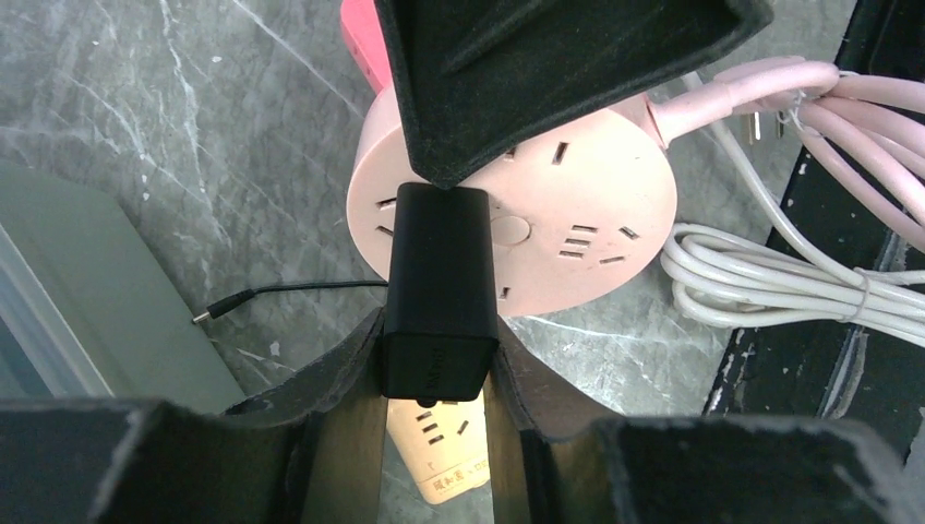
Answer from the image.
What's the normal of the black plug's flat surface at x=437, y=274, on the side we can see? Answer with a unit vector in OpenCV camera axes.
x=0.12, y=-0.60, z=-0.79
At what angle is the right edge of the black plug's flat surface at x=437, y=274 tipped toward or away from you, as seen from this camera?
5° away from me
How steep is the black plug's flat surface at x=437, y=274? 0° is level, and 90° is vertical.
38°
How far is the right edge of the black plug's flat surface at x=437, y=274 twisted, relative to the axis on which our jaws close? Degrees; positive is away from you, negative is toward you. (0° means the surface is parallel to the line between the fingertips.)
6
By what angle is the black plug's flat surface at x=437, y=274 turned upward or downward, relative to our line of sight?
35° upward
